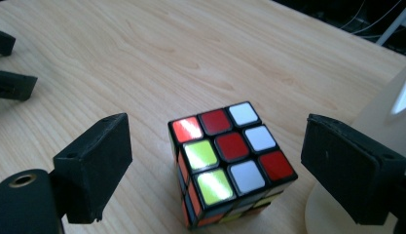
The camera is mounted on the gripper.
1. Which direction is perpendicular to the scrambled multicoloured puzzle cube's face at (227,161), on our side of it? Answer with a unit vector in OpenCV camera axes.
x=0.10, y=-0.61, z=-0.78
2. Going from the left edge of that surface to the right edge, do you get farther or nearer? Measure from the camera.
farther
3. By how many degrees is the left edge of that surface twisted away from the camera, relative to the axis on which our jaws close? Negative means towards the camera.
-4
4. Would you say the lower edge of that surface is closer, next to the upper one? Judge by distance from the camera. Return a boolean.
true
